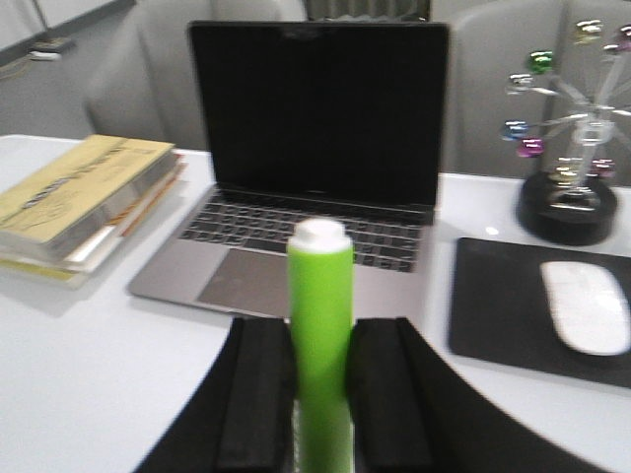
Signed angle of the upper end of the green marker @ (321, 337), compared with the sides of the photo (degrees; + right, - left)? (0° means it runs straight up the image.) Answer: -1
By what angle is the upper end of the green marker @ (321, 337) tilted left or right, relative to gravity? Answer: Right by 5 degrees.
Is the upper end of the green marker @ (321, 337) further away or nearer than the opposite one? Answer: Nearer.
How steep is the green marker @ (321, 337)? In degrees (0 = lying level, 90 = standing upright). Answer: 69 degrees.
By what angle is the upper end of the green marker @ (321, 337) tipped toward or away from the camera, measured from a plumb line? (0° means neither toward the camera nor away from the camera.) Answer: Away by 21 degrees.
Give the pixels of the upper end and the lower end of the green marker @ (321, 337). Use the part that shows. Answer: (319, 219) and (324, 472)
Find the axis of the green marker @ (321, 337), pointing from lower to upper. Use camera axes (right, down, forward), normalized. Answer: (-0.02, -0.94, -0.35)
